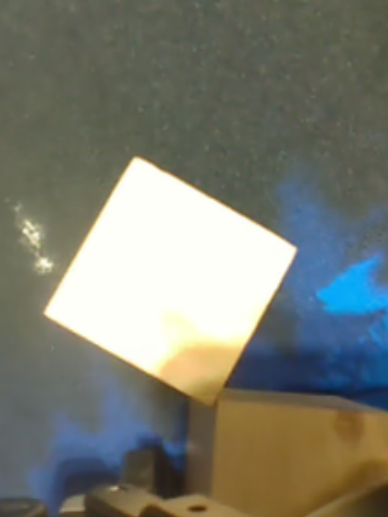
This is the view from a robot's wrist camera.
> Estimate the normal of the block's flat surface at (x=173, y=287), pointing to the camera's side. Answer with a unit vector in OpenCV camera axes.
x=0.12, y=-0.07, z=-0.99
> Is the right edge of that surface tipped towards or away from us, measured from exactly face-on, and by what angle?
6 deg away
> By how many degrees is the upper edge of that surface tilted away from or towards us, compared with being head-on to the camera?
2 deg away
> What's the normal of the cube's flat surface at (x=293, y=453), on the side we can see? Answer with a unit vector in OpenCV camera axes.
x=0.12, y=-0.04, z=-0.99
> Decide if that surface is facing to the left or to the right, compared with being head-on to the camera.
right
